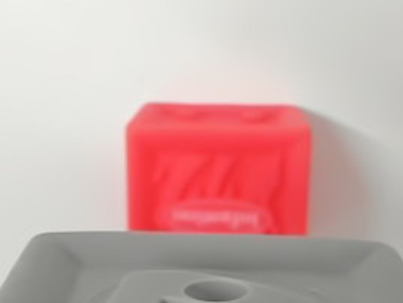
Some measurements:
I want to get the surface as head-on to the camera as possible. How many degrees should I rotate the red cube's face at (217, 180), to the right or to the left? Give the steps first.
Normal (right, down, forward): [-0.05, 0.13, -0.99]
Result: Turn it right by 1°

